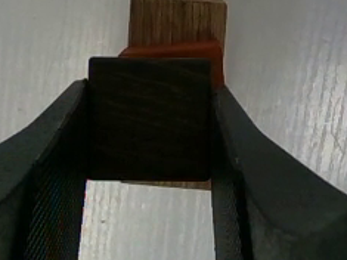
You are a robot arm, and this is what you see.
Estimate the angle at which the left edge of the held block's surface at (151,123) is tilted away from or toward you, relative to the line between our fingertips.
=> 0°
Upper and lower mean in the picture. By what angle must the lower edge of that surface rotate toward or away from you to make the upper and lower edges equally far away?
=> turn it 3° toward me
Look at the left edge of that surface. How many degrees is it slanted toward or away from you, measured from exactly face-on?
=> 3° away from me
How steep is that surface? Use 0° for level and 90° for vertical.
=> 13°
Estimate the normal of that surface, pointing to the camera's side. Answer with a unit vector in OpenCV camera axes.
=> [-0.01, 0.07, -1.00]
